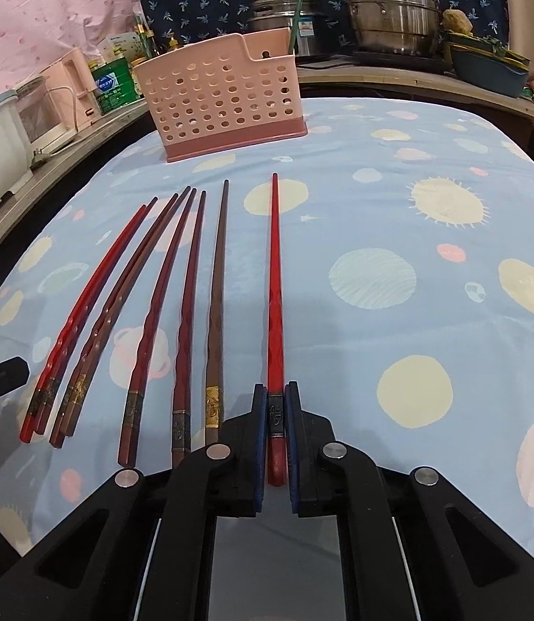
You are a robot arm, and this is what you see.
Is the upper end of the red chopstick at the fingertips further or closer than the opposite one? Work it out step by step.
Ends: upper column 274, row 173; lower column 276, row 486
Axis, lower to upper (right, down, forward): (0.01, -0.76, 0.64)
Result: further
